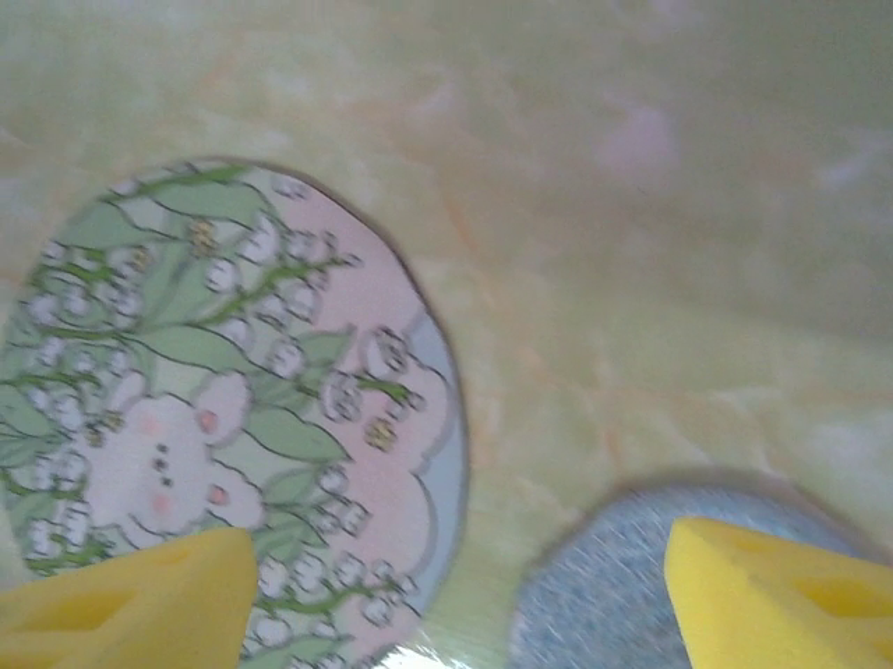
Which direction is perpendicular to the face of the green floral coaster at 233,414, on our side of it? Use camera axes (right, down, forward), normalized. (-0.24, 0.02, -0.97)
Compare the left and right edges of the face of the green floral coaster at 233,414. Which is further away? left
